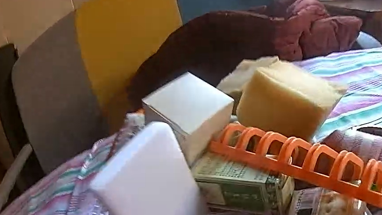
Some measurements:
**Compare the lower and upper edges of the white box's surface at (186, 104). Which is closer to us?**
Lower

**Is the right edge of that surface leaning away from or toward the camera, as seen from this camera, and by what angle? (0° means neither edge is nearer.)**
7° toward

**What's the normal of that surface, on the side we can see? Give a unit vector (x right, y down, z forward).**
(-0.07, -0.73, -0.68)

